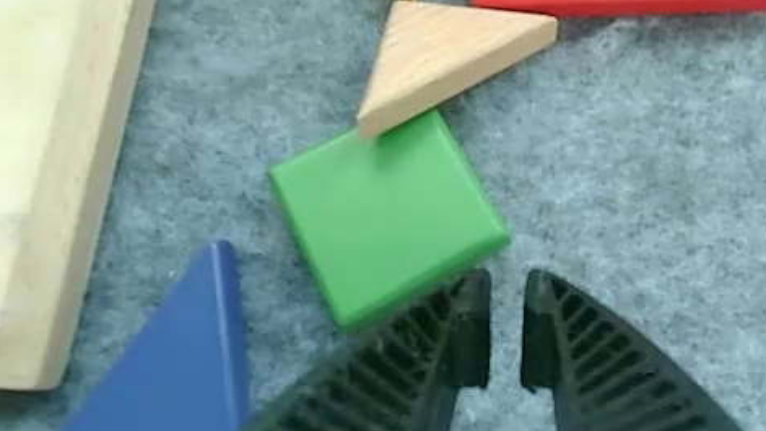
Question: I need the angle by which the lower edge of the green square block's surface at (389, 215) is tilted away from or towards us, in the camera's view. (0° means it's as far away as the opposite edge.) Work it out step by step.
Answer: Normal (right, down, forward): (-0.13, -0.24, -0.96)
Result: towards by 14°

